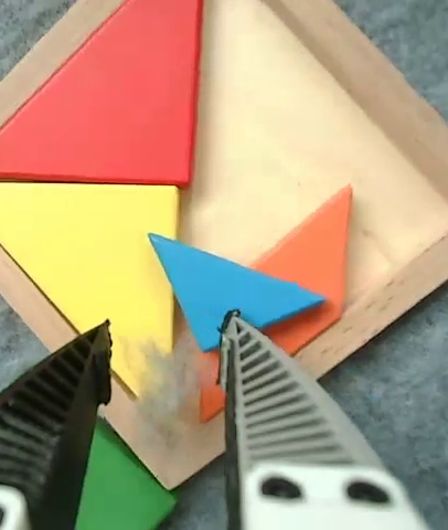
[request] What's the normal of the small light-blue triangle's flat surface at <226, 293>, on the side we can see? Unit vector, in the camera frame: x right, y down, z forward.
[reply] [0.03, 0.01, -1.00]
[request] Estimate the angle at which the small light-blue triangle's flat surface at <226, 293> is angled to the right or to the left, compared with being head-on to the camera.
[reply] 2 degrees to the right
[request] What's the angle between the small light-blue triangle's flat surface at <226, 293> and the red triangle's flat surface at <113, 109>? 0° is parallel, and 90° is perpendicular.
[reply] 3 degrees
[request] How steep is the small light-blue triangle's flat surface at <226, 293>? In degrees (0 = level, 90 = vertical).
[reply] 4 degrees
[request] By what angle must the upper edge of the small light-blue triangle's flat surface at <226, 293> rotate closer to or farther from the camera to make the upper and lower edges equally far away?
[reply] turn it 4 degrees farther from the camera
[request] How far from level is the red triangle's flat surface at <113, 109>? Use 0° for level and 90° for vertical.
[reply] 1 degree
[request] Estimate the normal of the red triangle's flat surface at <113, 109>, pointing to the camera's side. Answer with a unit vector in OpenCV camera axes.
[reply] [0.00, 0.05, -1.00]
